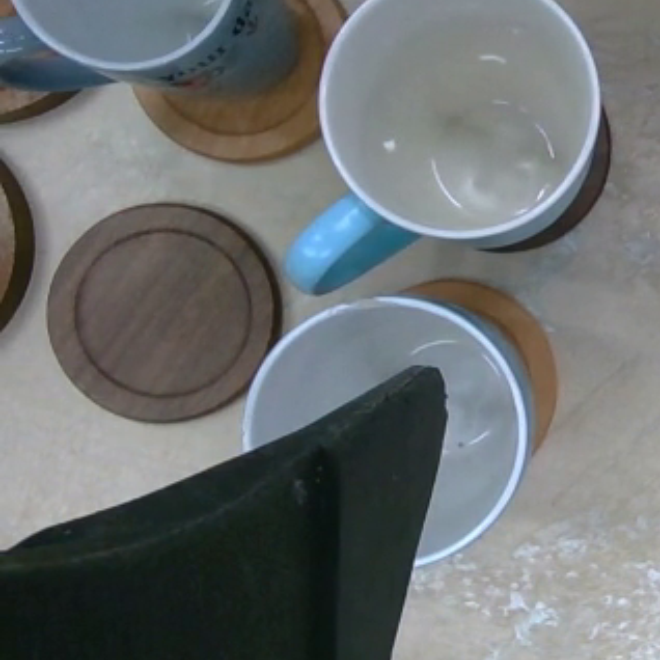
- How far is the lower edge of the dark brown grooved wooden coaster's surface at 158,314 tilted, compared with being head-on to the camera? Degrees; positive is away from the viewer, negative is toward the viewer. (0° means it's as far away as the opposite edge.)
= 0
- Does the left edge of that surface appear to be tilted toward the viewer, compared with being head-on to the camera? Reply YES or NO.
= NO
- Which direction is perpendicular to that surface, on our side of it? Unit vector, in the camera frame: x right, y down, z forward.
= (-0.30, 0.02, -0.95)
